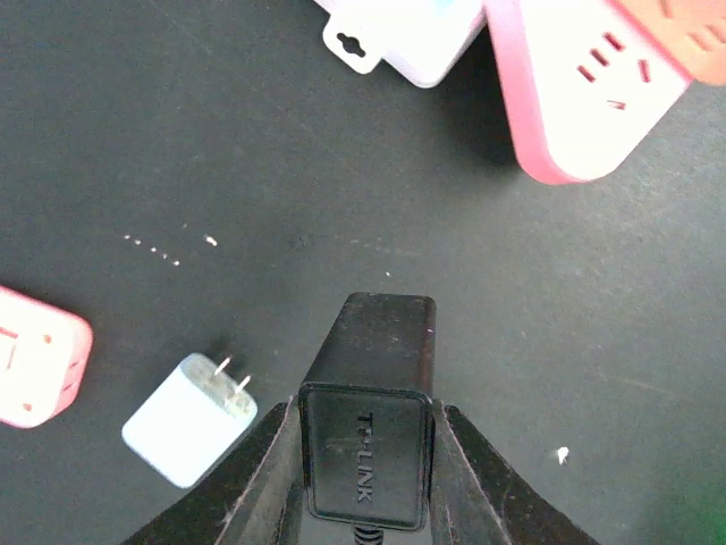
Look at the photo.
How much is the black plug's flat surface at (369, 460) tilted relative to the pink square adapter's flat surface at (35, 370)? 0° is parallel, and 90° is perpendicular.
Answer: 12°
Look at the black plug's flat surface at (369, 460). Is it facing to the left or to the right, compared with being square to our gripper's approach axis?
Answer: To the left
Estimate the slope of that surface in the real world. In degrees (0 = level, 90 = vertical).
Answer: 11°
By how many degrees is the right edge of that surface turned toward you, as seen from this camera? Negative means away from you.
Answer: 11
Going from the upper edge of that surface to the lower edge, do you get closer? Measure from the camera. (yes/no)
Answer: No
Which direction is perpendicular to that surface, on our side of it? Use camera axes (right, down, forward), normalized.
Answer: x=-0.16, y=0.28, z=-0.95
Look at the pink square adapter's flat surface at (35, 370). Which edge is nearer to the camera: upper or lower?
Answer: The upper edge
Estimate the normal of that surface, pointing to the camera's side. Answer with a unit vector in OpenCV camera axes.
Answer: x=-0.03, y=0.11, z=-0.99
